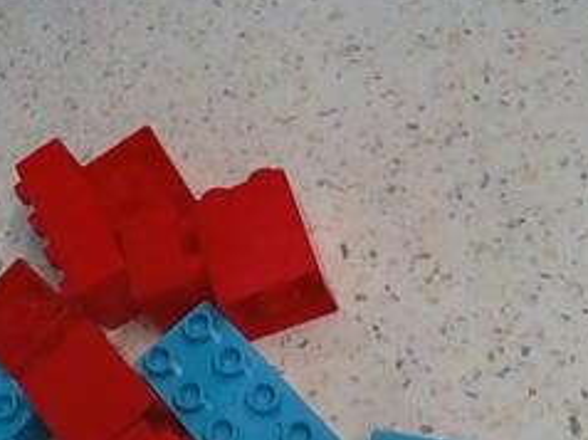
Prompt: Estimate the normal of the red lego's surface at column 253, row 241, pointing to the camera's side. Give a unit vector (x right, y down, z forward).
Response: x=-0.23, y=-0.45, z=-0.87

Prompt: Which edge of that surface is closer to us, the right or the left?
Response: The right edge

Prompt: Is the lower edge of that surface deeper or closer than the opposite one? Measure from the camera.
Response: Closer

